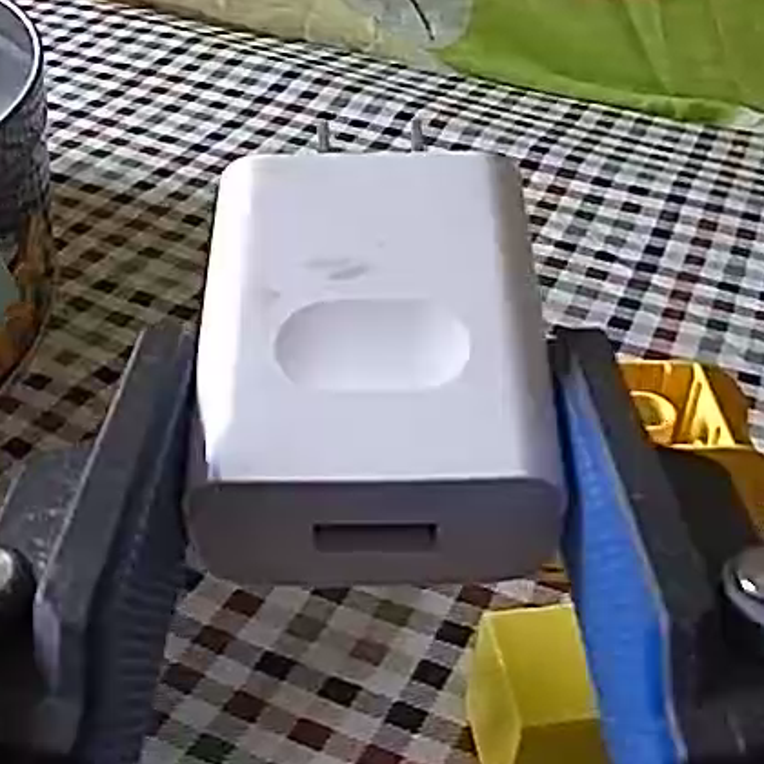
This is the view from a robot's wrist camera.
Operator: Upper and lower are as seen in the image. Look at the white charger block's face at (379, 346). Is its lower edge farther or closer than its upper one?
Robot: closer
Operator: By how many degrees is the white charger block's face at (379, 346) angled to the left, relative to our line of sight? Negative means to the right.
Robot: 1
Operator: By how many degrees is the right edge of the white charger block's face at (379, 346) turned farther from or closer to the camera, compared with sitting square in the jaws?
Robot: 1° closer
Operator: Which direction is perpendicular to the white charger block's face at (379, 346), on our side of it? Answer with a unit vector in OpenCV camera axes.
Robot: x=-0.01, y=-0.56, z=-0.83
